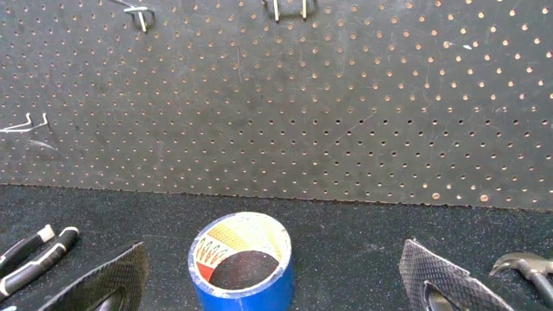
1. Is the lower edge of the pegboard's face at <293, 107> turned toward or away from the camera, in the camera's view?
Away from the camera
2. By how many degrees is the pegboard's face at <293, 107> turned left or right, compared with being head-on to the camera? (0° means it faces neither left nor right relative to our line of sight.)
Left by 7°
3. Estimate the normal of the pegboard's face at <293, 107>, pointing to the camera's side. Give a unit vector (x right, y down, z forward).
[-0.17, 0.34, -0.92]
